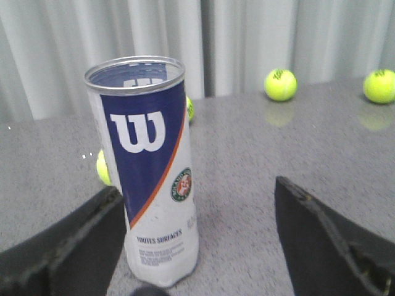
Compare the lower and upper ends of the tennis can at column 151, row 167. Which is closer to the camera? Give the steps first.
Ends: lower column 169, row 286; upper column 133, row 56
Axis, upper to lower (right, down, forward): (0.05, 0.85, 0.52)
Result: The upper end
